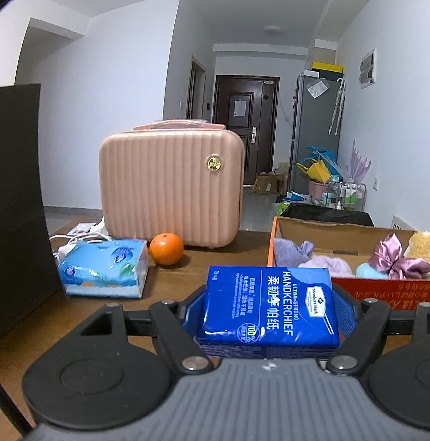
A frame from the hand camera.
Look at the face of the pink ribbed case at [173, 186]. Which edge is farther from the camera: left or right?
left
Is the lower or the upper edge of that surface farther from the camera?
lower
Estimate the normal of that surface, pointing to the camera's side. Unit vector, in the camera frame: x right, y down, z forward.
(-0.16, 0.32, -0.93)
